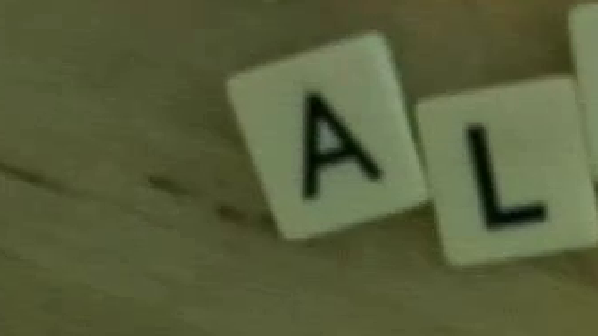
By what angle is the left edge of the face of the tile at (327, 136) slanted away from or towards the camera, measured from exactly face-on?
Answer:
Away from the camera by 14 degrees.
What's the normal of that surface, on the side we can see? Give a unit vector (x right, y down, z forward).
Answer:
[-0.26, 0.07, -0.96]
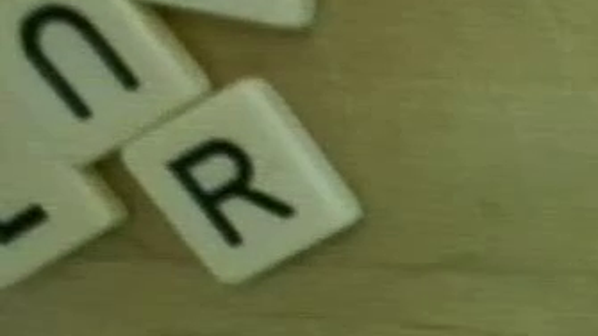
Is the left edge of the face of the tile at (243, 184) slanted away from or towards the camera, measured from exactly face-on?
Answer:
Away from the camera.
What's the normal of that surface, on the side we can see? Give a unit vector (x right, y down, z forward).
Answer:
[-0.47, 0.22, -0.86]
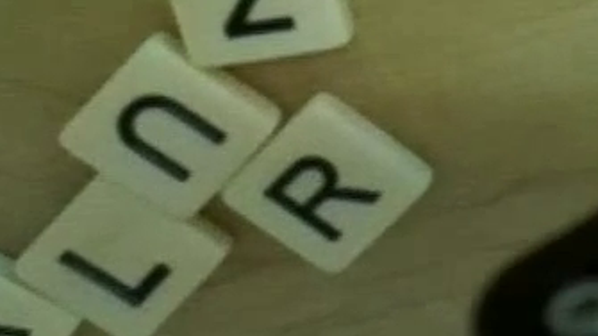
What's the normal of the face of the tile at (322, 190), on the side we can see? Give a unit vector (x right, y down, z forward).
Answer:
[-0.26, 0.48, -0.84]
